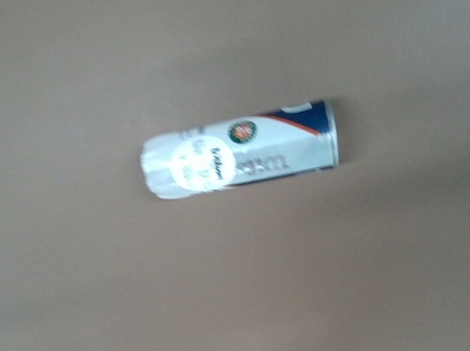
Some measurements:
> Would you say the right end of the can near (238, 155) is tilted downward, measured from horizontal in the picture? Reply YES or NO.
NO
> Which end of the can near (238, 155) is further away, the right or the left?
left
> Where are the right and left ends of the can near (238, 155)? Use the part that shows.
(337, 132) and (143, 177)
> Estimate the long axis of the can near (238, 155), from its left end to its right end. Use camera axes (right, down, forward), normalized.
[0.97, -0.21, -0.15]
